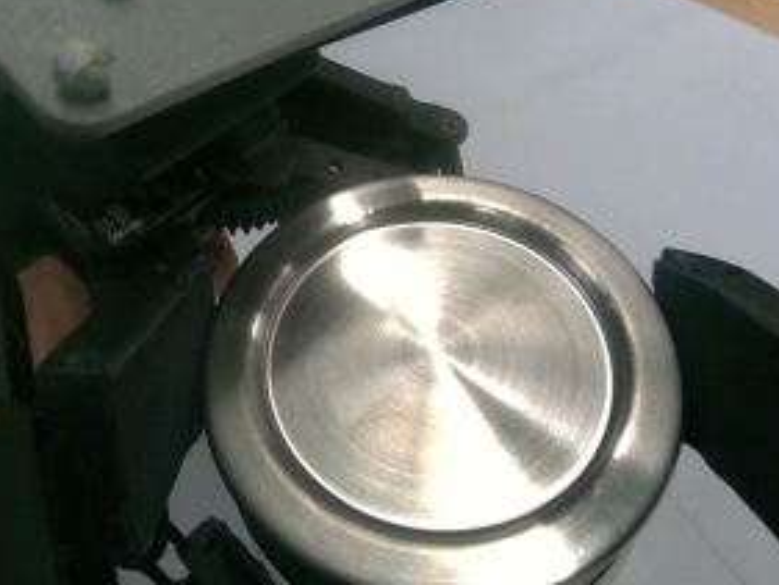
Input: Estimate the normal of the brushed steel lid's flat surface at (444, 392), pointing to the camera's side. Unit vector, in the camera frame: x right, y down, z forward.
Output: [-0.01, -0.45, -0.89]
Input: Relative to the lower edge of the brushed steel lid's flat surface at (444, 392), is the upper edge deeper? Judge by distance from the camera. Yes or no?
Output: Yes
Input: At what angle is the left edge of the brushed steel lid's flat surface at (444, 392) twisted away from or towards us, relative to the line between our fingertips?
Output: 2 deg away
